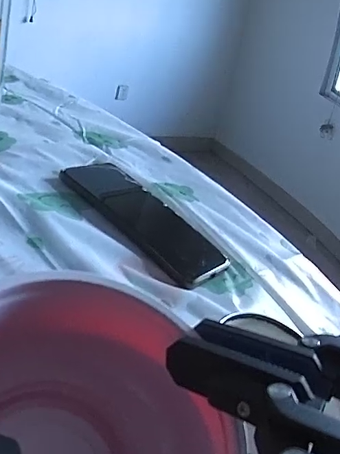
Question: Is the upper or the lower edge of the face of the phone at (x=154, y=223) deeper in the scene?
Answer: upper

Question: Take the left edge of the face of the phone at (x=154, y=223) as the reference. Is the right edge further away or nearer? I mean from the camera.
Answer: further away

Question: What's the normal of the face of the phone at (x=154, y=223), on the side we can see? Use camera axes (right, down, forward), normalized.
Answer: [0.40, -0.79, -0.46]

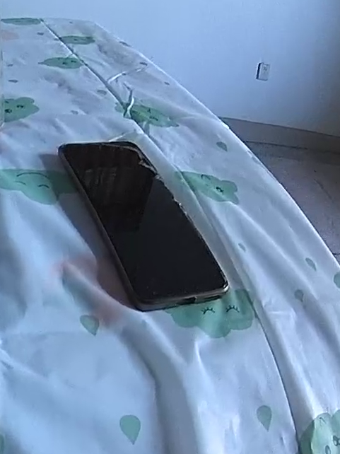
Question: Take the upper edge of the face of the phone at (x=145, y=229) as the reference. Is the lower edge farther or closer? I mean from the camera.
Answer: closer

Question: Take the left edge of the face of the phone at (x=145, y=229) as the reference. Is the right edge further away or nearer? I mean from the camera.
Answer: further away

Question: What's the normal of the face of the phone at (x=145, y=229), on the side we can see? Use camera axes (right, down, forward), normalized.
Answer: [0.31, -0.74, -0.60]

